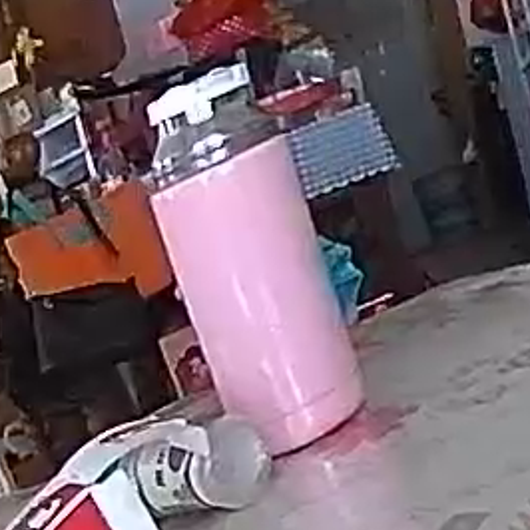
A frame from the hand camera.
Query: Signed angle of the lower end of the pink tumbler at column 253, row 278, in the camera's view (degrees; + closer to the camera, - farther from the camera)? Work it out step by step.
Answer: Ends: lower column 312, row 440; upper column 202, row 114
Axis, upper to lower (right, down, forward): (0.37, 0.92, 0.09)
Result: -6
